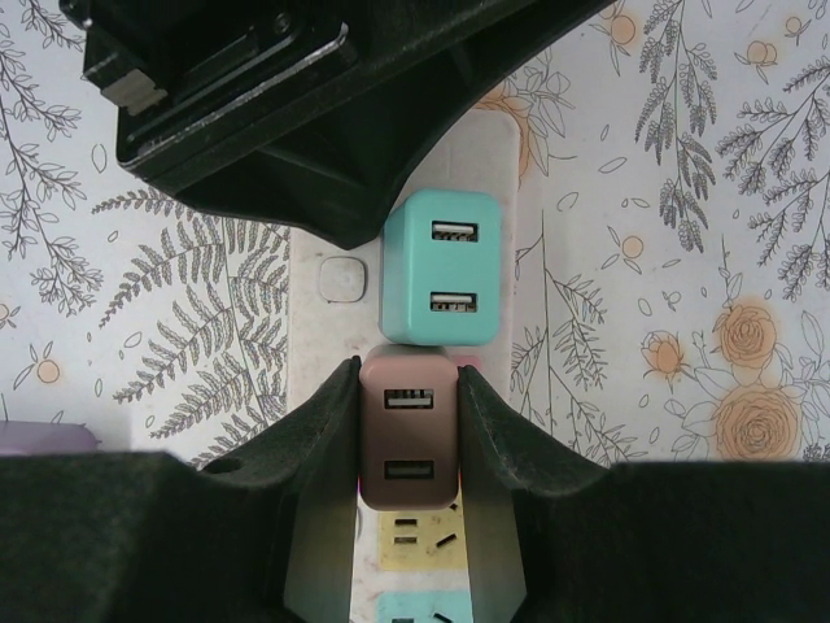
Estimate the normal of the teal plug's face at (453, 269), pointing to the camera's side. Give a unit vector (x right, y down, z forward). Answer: (0.15, 0.00, -0.99)
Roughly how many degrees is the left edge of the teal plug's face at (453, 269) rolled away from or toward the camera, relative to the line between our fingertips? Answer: 9° toward
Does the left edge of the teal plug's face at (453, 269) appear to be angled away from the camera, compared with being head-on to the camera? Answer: no
